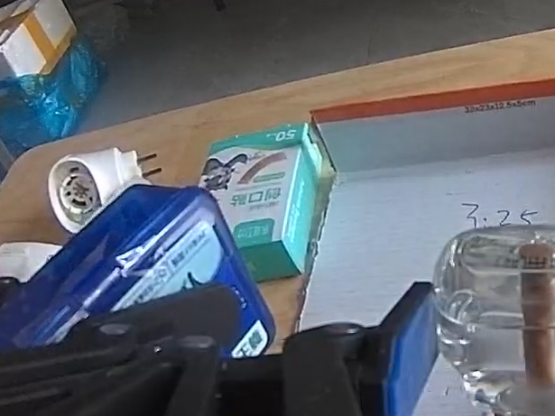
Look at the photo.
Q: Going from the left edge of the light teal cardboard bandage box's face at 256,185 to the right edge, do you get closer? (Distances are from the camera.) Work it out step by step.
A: Normal (right, down, forward): [-0.39, -0.69, -0.62]
Result: yes
